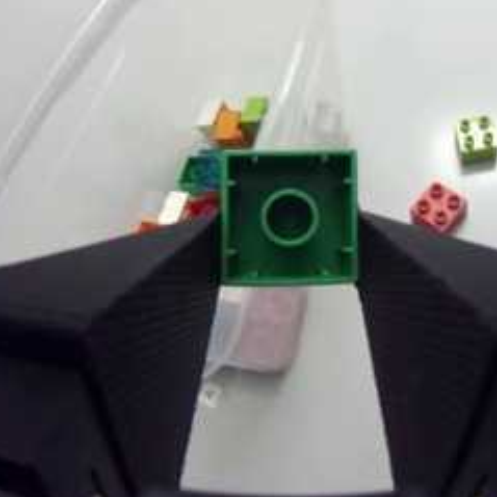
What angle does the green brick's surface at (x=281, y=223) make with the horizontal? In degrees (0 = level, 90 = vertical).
32°

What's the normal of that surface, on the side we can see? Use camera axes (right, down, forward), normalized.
x=-0.05, y=0.04, z=-1.00

